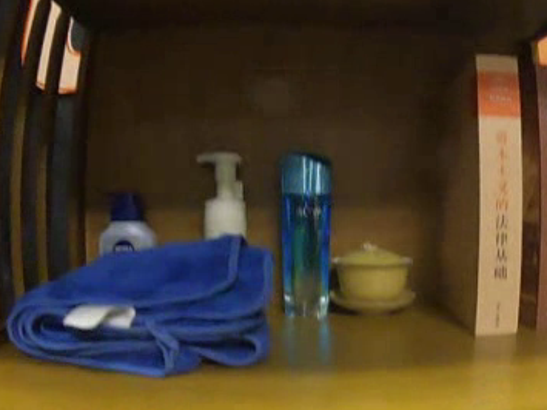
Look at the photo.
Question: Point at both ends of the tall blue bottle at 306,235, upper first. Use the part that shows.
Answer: 306,153 and 306,318

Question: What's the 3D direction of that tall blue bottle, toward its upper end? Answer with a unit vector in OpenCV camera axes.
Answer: (0.00, -1.00, -0.05)

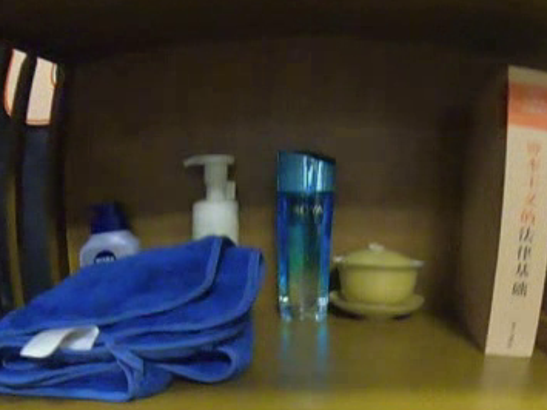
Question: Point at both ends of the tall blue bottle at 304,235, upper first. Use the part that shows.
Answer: 304,151 and 305,320

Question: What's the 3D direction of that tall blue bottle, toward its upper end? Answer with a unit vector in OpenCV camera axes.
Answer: (-0.03, -1.00, -0.07)

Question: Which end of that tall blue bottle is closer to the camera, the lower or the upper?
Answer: the upper end

